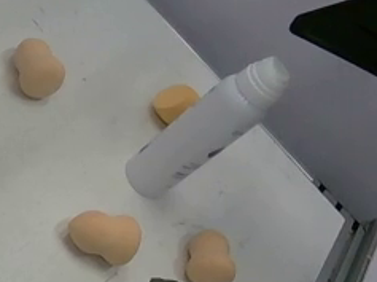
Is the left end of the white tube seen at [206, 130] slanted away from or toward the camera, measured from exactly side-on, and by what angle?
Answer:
away from the camera by 30°
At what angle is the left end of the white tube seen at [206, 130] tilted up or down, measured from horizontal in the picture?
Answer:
down by 38°
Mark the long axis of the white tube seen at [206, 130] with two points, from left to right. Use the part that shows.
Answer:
[133, 187] and [285, 68]
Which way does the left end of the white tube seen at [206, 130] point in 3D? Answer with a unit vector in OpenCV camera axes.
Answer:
(-0.67, 0.54, 0.51)
